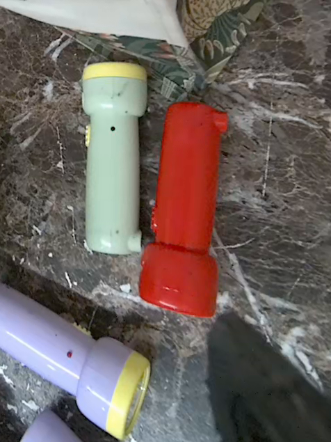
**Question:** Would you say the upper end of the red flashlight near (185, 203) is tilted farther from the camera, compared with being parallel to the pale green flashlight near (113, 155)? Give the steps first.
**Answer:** Ends: upper (192, 102); lower (176, 311)
Axis, lower to upper (right, down, forward): [0.13, -0.99, 0.06]
Other ends: upper (116, 62); lower (111, 254)
Other axis, lower to upper: [0.06, -0.99, -0.11]
Result: Yes

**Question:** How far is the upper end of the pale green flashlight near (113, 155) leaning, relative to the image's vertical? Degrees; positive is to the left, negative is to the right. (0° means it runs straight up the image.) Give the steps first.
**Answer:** Ends: upper (116, 62); lower (111, 254)
Result: -2

